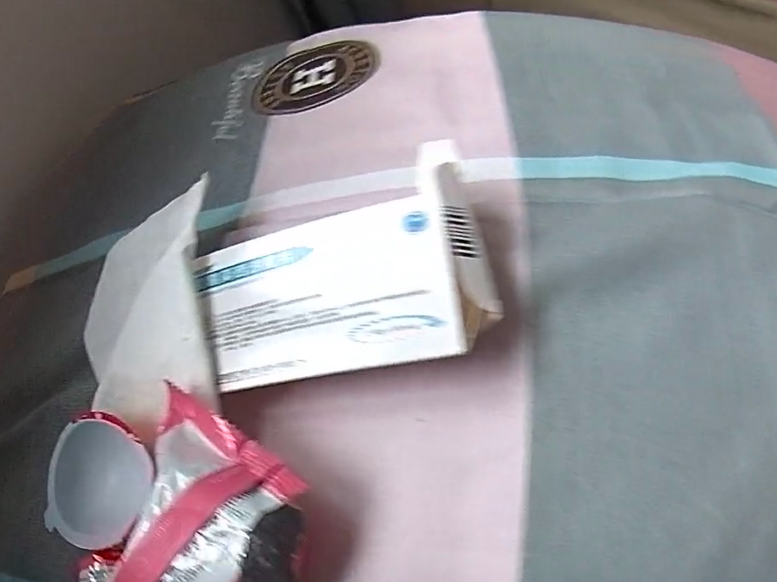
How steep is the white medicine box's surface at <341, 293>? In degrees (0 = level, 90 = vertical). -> 13 degrees
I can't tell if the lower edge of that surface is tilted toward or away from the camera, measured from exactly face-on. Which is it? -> toward
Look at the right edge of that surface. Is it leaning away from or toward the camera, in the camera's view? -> toward
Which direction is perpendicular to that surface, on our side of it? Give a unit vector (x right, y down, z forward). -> (-0.29, -0.35, -0.89)
